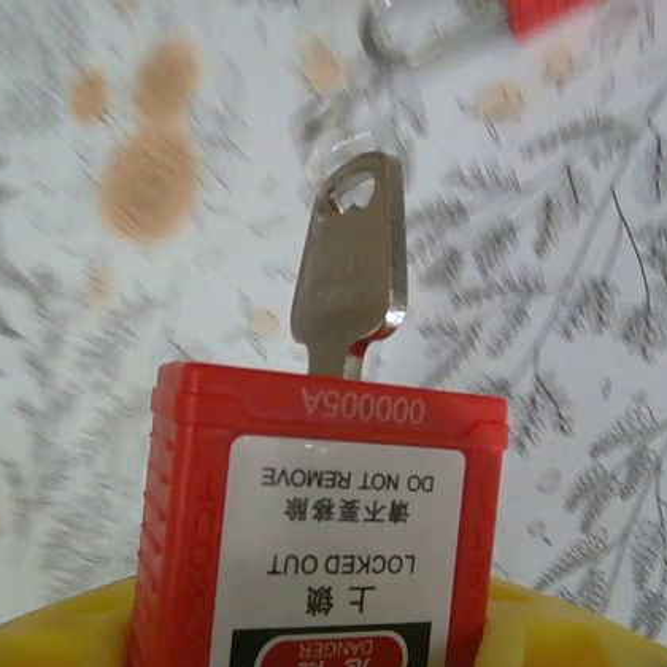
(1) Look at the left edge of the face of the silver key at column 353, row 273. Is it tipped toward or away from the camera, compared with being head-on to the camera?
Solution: away
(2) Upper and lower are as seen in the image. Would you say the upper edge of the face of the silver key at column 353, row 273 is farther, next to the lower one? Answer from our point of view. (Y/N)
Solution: Y
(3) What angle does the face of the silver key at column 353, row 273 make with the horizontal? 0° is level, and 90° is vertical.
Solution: 20°
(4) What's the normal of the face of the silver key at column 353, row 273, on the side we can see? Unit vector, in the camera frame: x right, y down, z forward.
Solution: (-0.54, -0.41, -0.73)
